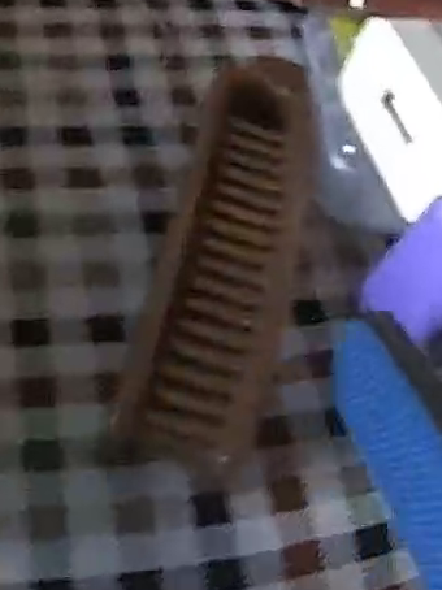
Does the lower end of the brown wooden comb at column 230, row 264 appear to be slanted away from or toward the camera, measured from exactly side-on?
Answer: Toward
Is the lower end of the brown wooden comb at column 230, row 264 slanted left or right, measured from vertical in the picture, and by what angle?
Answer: Left by 12 deg
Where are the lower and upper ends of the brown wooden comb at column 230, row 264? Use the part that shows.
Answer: column 181, row 468 and column 270, row 57
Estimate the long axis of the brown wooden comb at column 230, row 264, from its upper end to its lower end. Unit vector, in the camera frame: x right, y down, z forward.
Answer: (-0.18, 0.82, -0.54)
